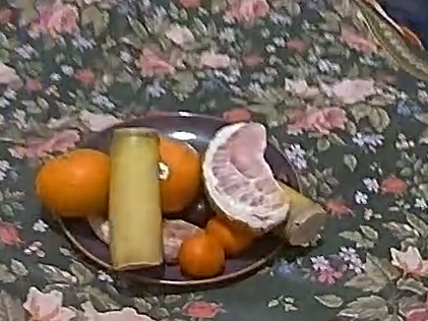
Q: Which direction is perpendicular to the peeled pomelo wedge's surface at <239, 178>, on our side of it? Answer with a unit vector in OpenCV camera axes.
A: (-0.06, -0.69, -0.72)
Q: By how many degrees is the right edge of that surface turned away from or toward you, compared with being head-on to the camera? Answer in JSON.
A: {"direction": "toward", "degrees": 3}
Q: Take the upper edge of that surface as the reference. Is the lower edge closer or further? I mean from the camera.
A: closer
